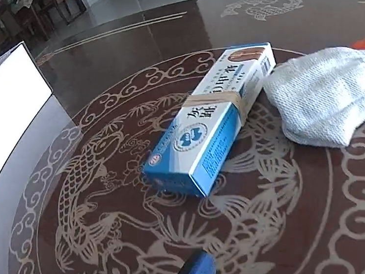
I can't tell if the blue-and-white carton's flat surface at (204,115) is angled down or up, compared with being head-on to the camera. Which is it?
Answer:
up
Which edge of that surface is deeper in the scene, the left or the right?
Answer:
the left edge
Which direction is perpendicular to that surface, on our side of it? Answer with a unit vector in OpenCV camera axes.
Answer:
[-0.42, -0.68, -0.60]
